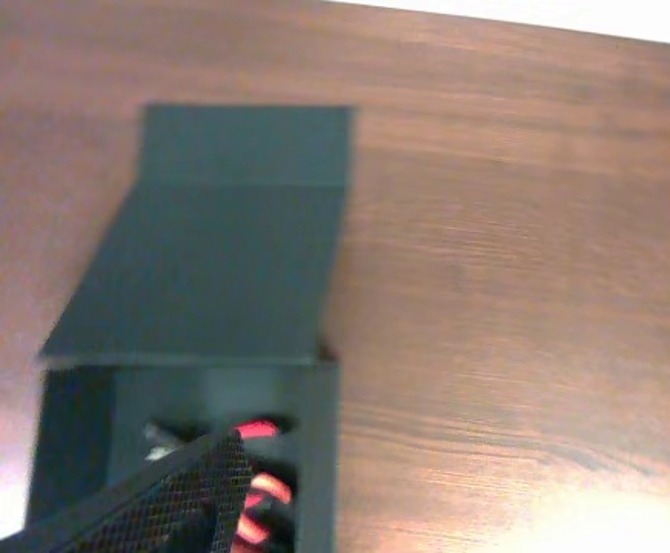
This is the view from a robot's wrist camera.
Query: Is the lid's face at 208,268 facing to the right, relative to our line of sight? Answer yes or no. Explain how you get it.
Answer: Normal (right, down, forward): x=-0.20, y=-0.58, z=-0.79
Result: No.
